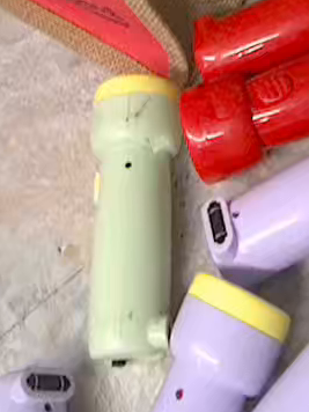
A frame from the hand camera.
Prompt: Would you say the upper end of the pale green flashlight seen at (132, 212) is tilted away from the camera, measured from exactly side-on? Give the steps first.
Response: Ends: upper (136, 75); lower (128, 362)
Axis, lower to upper (right, down, forward): (0.00, -0.97, 0.24)
Result: Yes.

